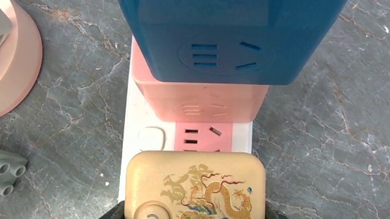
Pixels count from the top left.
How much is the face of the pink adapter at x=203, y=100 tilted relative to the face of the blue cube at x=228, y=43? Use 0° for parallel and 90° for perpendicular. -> 2 deg
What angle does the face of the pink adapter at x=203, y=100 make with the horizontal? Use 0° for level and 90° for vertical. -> 89 deg
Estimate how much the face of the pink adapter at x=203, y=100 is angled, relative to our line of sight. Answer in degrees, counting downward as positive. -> 70
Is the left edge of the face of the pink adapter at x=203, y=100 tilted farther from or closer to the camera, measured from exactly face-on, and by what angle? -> 6 deg farther
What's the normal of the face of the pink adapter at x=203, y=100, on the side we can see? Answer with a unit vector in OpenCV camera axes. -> x=-0.04, y=0.95, z=-0.31
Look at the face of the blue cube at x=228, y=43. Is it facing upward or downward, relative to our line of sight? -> down
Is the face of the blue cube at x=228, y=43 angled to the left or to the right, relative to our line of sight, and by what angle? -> 3 deg left
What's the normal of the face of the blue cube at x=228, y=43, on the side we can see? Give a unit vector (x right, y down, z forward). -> x=-0.06, y=0.94, z=-0.33
